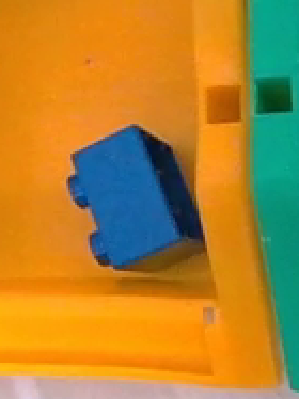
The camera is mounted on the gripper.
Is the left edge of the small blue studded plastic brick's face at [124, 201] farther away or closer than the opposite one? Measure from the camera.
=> farther away
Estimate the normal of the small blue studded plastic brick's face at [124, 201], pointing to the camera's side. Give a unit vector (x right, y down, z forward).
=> x=-0.34, y=-0.10, z=-0.94
